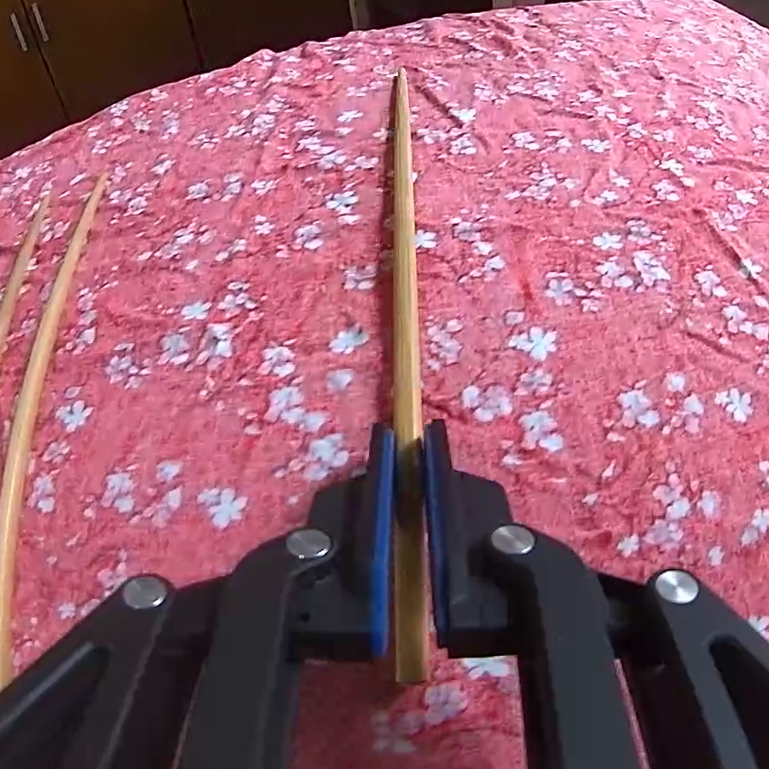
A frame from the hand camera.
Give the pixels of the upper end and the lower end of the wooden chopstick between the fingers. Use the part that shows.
(401, 69) and (413, 683)
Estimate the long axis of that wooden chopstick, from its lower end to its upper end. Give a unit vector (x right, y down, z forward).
[0.01, -0.84, 0.54]
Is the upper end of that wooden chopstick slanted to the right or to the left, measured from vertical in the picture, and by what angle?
left by 1°
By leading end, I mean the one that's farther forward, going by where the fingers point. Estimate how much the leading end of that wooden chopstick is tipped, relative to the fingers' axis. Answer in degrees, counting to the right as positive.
-1
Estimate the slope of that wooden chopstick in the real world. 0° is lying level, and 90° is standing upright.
1°
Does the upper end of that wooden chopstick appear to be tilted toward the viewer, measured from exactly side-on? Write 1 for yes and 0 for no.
0
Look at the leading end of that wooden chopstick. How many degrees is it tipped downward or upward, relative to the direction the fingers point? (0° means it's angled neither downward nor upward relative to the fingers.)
up by 35°
